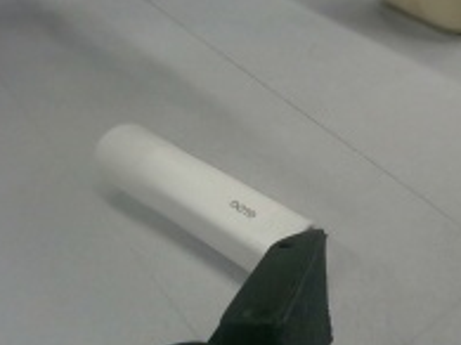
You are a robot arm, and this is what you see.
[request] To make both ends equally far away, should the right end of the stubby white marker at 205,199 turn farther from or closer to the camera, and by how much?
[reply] turn it 41° farther from the camera
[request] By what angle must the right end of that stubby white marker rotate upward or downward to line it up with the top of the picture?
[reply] turn it 28° upward
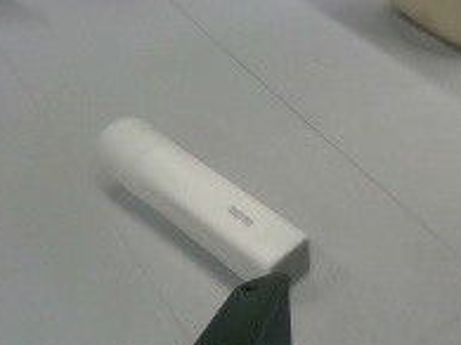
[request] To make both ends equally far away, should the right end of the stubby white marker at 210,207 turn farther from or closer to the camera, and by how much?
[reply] turn it 40° farther from the camera
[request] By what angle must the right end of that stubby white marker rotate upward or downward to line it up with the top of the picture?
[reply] turn it 35° upward
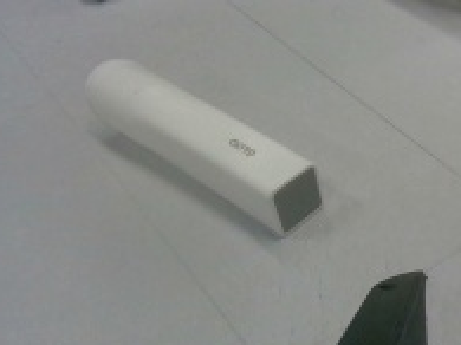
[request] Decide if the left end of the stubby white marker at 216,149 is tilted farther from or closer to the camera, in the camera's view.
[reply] farther from the camera
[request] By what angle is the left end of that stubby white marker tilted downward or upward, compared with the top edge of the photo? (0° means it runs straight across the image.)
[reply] 30° upward
